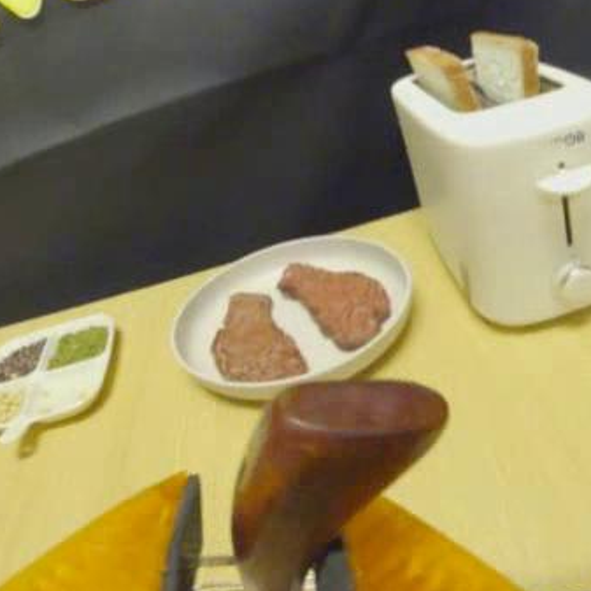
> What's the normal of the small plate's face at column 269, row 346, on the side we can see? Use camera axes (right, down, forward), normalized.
[-0.31, -0.76, -0.58]
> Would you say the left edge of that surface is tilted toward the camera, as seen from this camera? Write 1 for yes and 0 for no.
0
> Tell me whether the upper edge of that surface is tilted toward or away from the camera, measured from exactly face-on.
away
